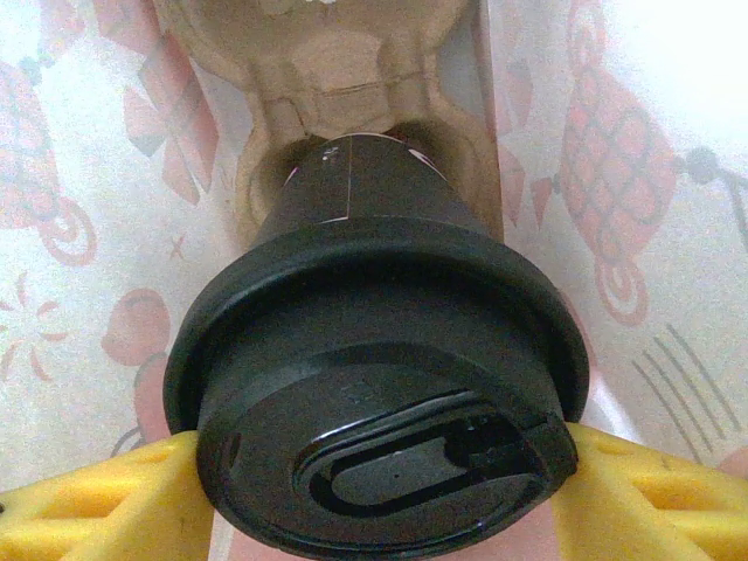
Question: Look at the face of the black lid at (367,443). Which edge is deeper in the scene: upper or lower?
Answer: Lower.

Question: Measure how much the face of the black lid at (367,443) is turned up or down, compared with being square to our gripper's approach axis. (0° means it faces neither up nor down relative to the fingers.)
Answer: 6° down.

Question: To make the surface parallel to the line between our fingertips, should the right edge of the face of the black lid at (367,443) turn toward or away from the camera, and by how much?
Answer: Turn it 1° toward the camera.

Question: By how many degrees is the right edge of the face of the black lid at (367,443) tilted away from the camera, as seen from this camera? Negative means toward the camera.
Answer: 1

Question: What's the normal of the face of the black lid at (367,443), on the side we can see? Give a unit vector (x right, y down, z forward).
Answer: x=0.02, y=0.52, z=-0.86

